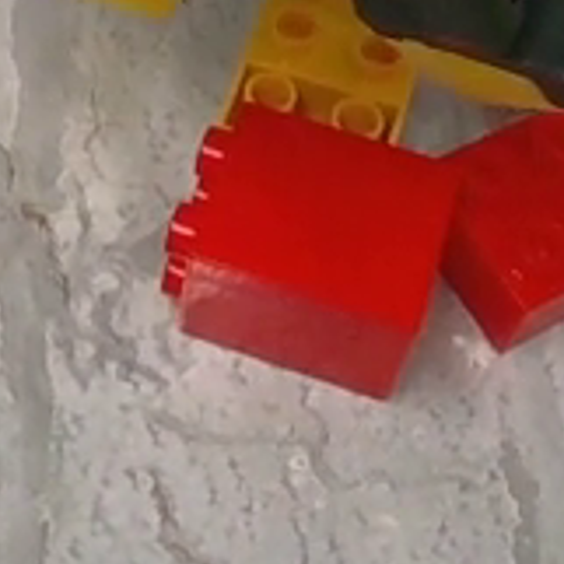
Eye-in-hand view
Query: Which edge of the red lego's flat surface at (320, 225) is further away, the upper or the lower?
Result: upper
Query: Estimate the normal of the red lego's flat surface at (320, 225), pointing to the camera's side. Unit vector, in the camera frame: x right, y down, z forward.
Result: (0.10, -0.40, -0.91)
